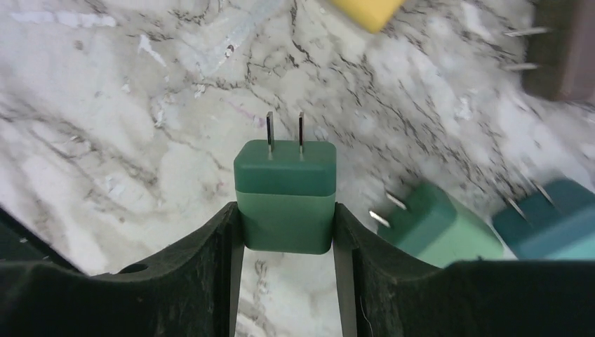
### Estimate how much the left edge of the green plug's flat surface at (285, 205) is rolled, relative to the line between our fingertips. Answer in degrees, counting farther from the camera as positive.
5

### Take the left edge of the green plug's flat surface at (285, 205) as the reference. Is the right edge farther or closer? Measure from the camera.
Closer

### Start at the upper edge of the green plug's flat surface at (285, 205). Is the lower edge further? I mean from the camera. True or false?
True

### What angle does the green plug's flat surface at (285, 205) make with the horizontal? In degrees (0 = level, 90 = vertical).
3 degrees

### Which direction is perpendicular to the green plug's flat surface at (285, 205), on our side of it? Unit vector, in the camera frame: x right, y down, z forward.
x=-0.10, y=0.41, z=-0.91

